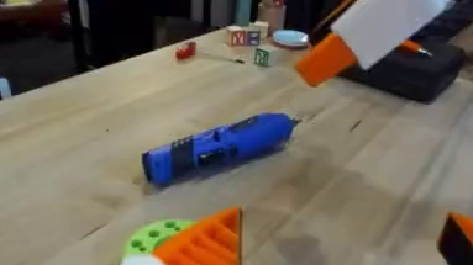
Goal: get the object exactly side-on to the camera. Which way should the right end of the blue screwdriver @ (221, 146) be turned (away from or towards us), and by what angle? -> Turn it towards us by 28 degrees.
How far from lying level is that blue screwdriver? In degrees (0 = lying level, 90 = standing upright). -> 3 degrees.
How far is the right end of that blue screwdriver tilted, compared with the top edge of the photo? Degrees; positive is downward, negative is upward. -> -17
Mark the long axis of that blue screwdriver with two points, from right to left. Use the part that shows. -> (298, 122) and (144, 170)
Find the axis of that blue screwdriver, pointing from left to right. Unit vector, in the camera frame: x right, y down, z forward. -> (0.83, -0.24, 0.50)
